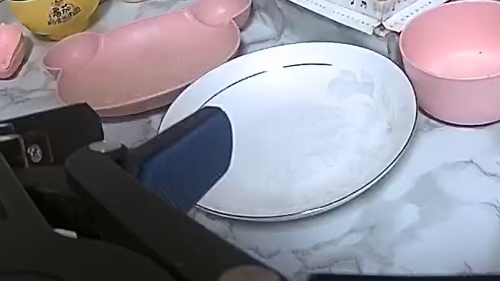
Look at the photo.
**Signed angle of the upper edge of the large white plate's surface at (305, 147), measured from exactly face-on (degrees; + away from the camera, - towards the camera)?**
48

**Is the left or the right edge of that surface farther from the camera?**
the left edge

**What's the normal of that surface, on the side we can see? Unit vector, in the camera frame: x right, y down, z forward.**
[-0.28, -0.73, -0.62]

